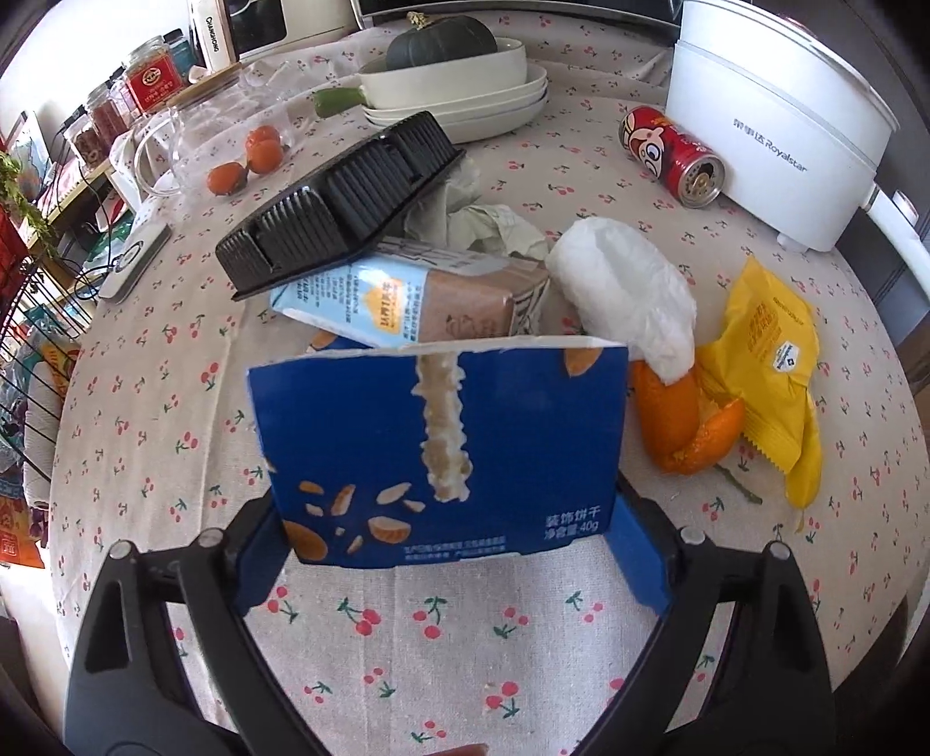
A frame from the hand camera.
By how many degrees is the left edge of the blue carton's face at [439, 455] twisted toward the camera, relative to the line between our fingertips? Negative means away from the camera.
4
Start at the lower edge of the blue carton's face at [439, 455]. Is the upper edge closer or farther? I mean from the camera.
closer
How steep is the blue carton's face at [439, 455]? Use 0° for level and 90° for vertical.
40 degrees
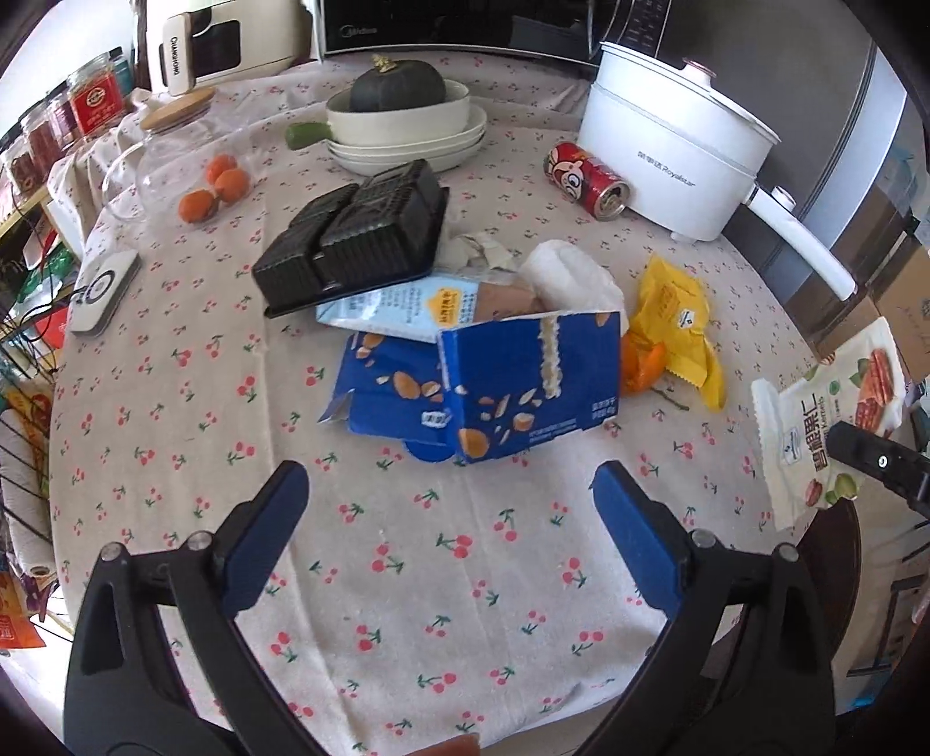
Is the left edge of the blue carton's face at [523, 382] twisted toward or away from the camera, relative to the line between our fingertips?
toward
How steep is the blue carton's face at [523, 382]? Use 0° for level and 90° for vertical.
44 degrees
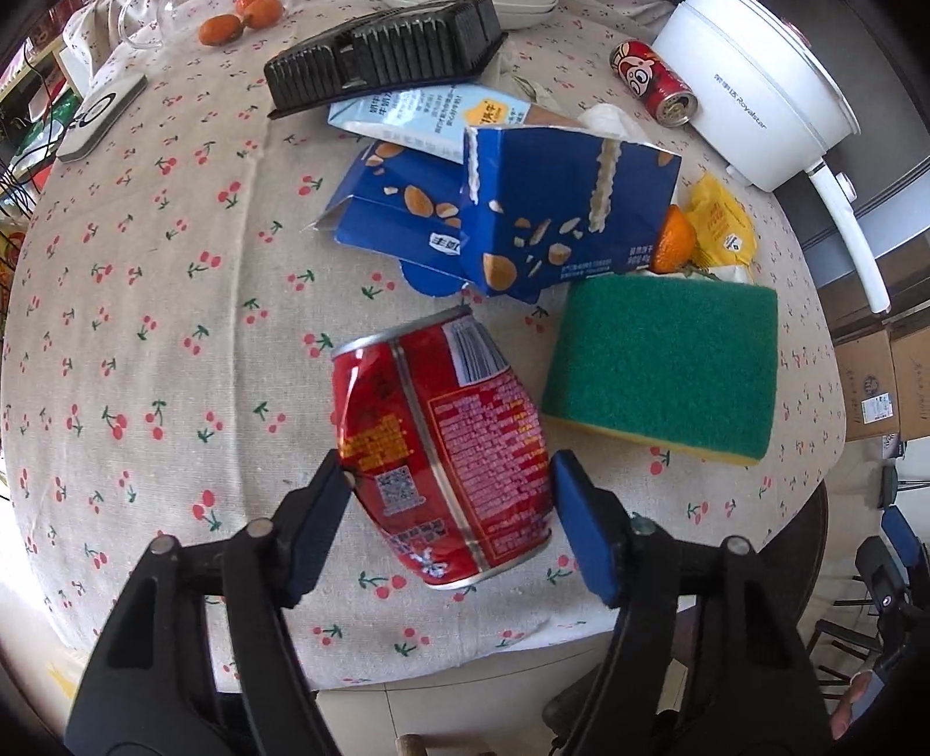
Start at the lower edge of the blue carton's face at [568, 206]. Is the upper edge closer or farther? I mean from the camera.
closer
